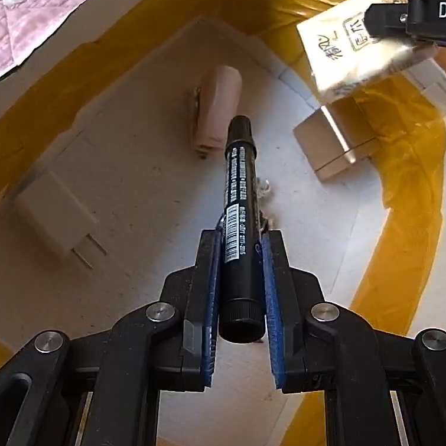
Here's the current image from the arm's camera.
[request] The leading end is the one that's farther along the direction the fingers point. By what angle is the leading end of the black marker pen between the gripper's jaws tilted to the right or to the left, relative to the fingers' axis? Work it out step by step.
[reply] Ends: upper [240, 115]; lower [242, 343]
Axis, lower to upper (right, down, forward): [0.04, -0.69, 0.72]
Fingers: [0.03, -0.46, 0.89]
Result: 1° to the right
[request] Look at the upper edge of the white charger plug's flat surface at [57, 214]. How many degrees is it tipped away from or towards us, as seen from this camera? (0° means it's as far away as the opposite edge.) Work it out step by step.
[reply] Normal (right, down, forward): [0.52, -0.19, -0.83]
Result: 11° away from us
